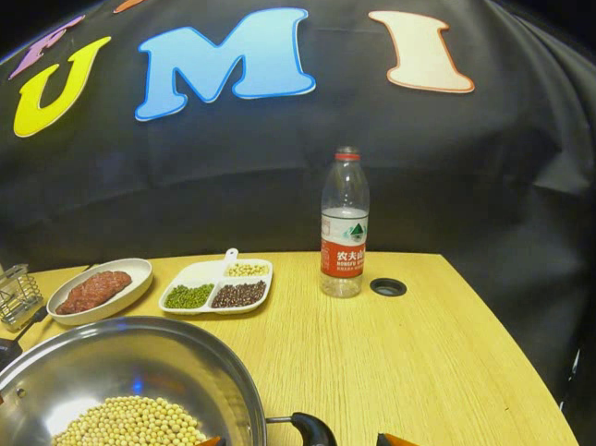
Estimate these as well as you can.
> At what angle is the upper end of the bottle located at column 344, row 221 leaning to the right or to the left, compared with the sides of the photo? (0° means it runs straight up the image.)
Right by 3°
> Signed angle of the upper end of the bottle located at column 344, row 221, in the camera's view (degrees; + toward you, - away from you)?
6
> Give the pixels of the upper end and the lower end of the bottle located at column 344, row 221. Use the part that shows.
column 347, row 146 and column 339, row 296
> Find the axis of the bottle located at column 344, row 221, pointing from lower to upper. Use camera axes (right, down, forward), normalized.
(0.01, -0.99, -0.11)
